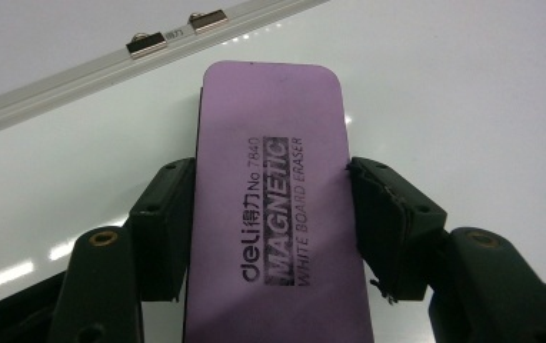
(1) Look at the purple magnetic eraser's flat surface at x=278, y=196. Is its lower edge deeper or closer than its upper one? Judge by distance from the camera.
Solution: closer
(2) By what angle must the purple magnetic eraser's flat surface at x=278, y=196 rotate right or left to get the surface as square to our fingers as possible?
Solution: turn it 4 deg left
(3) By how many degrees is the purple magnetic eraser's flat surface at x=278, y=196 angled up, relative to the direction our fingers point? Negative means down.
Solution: 41
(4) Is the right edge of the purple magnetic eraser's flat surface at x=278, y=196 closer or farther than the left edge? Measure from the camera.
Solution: farther
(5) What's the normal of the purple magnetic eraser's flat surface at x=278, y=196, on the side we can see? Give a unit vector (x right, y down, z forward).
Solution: x=0.14, y=-0.38, z=-0.92
